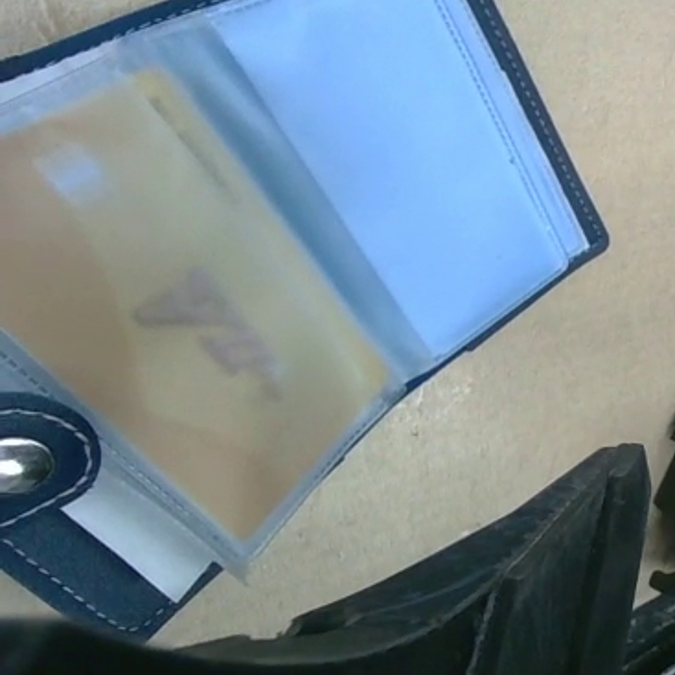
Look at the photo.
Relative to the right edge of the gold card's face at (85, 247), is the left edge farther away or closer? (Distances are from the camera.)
Closer
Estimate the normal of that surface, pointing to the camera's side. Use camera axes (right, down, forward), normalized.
[0.63, -0.06, -0.78]
